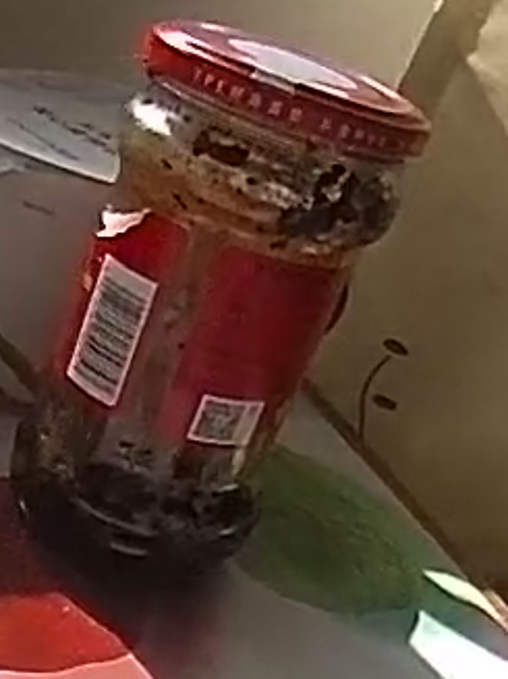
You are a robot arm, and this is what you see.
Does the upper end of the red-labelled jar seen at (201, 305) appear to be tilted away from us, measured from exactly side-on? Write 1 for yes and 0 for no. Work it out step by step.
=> Ends: upper (306, 51); lower (100, 564)
Axis, lower to upper (right, down, forward): (0.36, -0.87, -0.34)
Result: 0
